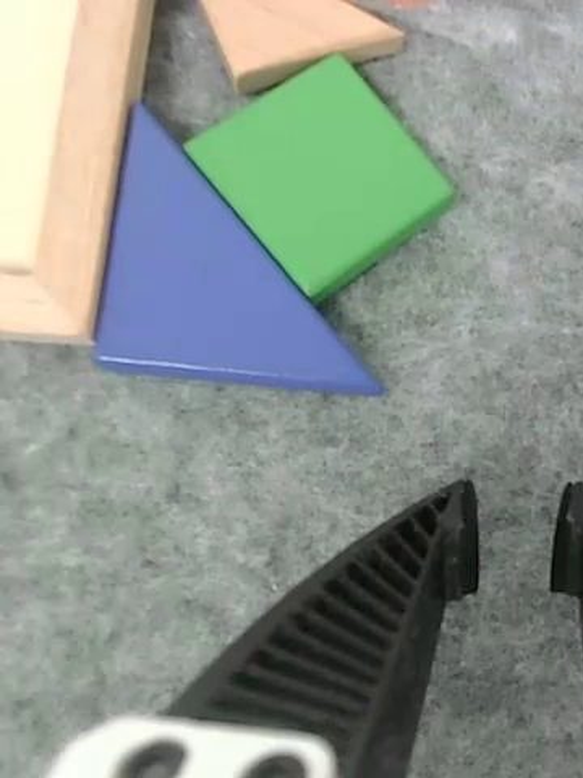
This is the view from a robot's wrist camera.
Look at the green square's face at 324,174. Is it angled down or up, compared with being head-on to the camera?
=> Up
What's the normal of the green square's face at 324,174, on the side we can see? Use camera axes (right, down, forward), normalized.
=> [-0.10, -0.15, -0.98]
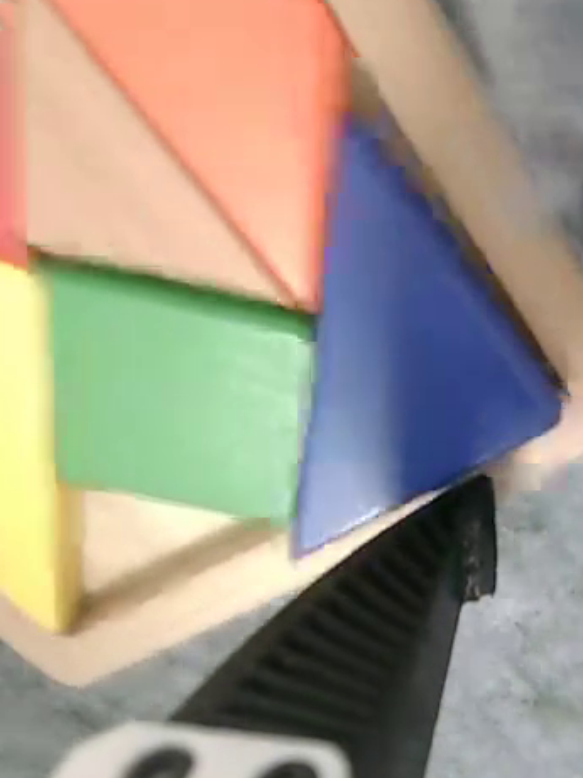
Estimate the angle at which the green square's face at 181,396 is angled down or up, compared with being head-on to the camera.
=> Down by 33 deg
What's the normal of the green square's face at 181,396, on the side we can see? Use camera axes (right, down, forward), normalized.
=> [-0.28, 0.49, -0.82]
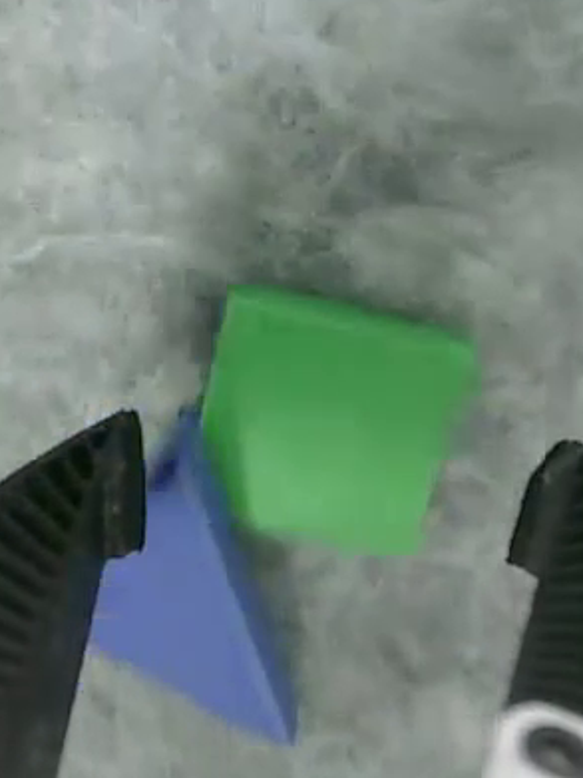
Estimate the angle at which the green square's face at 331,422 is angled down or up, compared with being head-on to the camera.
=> Down by 25 deg
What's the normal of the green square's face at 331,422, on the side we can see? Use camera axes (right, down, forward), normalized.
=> [0.06, 0.38, -0.92]
